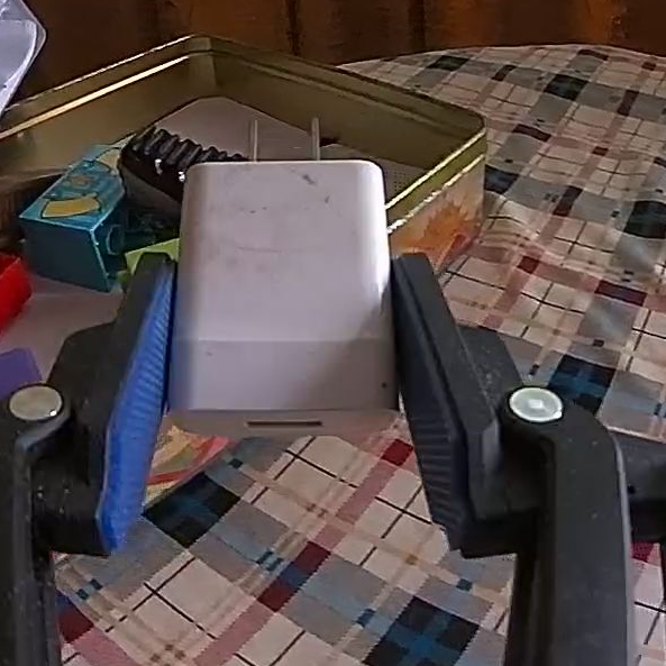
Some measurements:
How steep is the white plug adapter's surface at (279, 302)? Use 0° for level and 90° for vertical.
29°
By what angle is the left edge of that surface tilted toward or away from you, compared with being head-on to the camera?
2° toward me
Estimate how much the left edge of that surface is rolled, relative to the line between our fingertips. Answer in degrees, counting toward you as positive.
2
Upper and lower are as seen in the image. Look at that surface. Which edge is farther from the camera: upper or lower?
The upper edge
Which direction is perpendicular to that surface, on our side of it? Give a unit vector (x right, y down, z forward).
(0.10, -0.32, -0.94)
